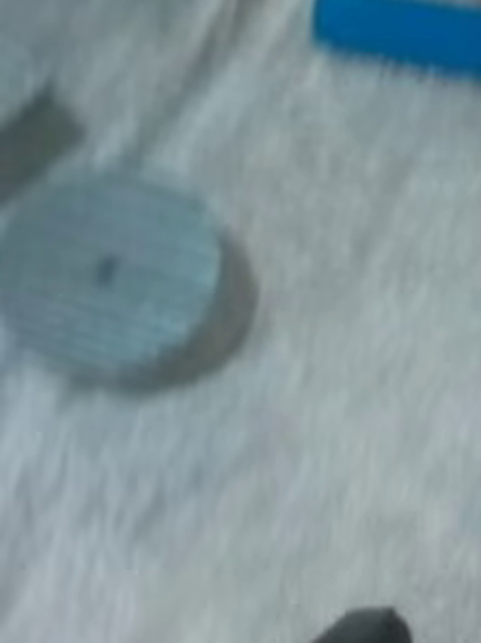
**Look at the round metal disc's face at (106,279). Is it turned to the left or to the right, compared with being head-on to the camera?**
To the left

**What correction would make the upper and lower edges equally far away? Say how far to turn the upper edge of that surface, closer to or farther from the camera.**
Turn it closer to the camera by 16°

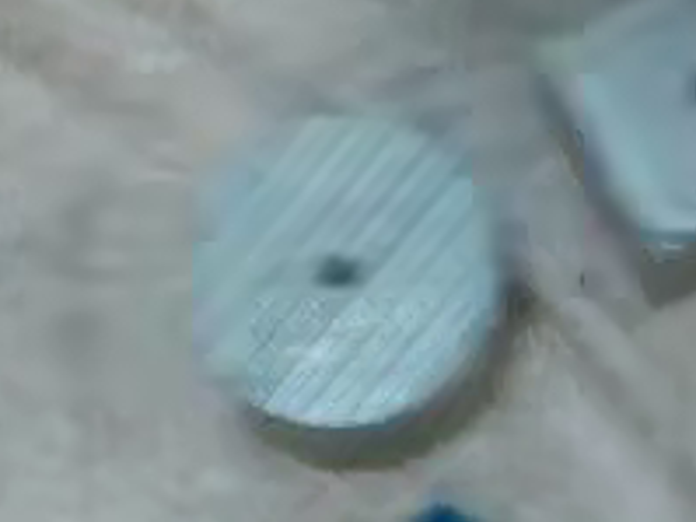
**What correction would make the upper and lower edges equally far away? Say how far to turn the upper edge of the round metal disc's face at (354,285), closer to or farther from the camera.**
Turn it closer to the camera by 19°

